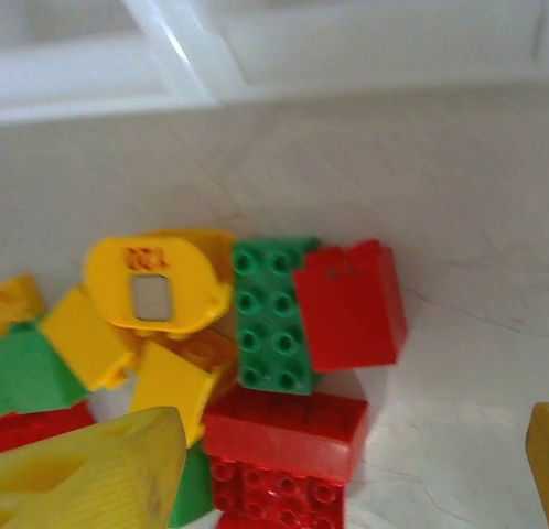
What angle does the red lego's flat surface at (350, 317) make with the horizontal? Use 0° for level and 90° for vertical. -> 2°.
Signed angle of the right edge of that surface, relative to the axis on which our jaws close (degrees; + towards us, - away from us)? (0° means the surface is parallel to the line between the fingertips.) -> 15
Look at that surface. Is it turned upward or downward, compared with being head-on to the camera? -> Downward.
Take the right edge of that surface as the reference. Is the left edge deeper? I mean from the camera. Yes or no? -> Yes.
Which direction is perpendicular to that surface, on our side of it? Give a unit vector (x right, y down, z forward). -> [-0.42, 0.14, -0.90]
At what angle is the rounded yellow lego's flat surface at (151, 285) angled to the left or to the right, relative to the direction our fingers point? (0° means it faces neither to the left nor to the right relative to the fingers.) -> 15° to the left.
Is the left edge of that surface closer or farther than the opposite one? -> Farther.
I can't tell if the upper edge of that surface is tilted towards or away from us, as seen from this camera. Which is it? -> Towards us.
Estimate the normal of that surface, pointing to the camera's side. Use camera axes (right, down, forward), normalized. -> [-0.42, 0.16, -0.89]
